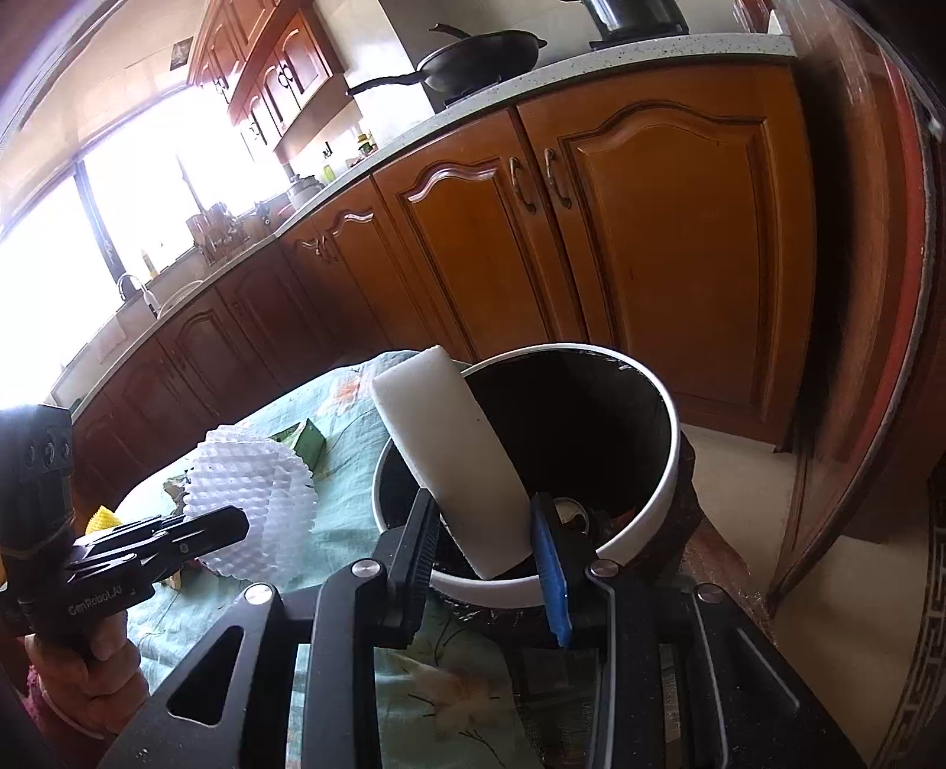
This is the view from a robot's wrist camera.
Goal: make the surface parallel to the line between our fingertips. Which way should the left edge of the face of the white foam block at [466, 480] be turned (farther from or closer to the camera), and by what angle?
turn it 1° farther from the camera
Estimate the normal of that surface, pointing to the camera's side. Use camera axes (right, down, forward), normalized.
(0.00, -0.08, -1.00)
